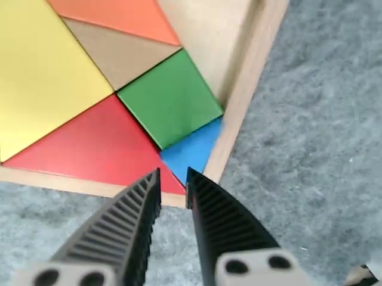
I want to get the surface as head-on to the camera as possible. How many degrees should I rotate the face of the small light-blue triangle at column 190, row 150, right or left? Turn it left by 7°
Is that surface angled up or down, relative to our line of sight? Down
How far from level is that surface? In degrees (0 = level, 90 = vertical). 2°
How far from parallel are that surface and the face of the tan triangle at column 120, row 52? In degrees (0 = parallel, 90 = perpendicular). 3°
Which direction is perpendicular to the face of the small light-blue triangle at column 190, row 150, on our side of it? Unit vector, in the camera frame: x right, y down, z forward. (0.11, 0.46, -0.88)
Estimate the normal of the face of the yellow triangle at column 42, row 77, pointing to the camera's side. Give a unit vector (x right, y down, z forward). (0.04, 0.48, -0.88)
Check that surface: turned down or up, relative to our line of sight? Down
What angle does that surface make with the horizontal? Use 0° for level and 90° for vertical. 2°
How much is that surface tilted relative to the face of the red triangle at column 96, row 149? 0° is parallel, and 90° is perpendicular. 0°
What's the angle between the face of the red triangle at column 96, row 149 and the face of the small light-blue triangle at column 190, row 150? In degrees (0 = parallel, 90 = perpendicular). 4°
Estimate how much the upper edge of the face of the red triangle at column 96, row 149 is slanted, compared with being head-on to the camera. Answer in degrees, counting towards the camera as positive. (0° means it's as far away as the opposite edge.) 32
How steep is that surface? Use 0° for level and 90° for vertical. 2°
